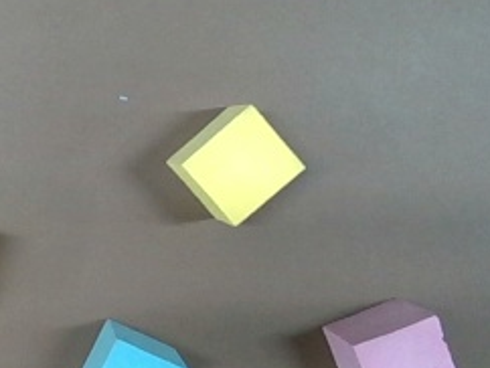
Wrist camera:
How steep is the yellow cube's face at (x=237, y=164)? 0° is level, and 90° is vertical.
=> 1 degree
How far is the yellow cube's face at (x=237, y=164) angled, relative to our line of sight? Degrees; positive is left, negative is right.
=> -14
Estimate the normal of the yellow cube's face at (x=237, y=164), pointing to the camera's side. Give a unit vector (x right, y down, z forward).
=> [0.25, 0.08, -0.96]
